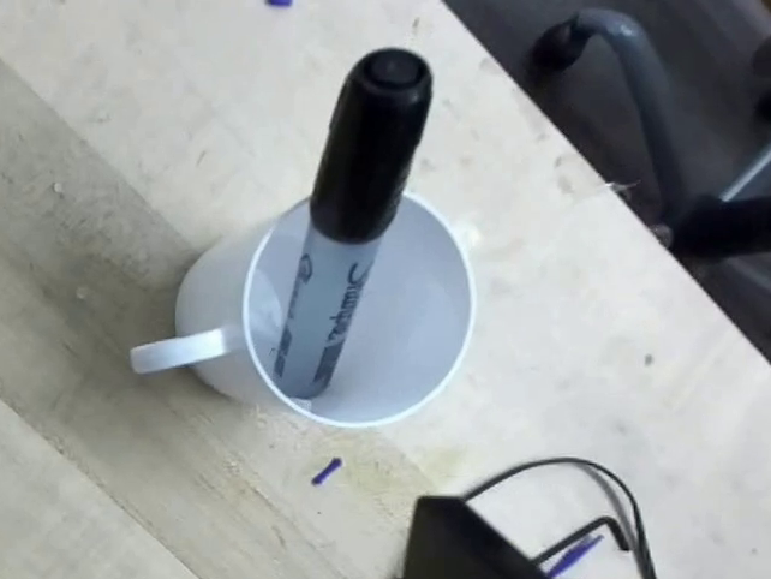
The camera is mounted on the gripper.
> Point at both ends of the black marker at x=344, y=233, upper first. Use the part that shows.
x=399, y=49 and x=295, y=398
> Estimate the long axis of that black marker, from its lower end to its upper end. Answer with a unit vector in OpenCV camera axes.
[0.21, -0.65, -0.73]
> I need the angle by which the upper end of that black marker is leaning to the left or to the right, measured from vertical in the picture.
16° to the right
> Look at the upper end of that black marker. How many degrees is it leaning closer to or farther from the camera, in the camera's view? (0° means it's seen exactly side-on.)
47° closer to the camera
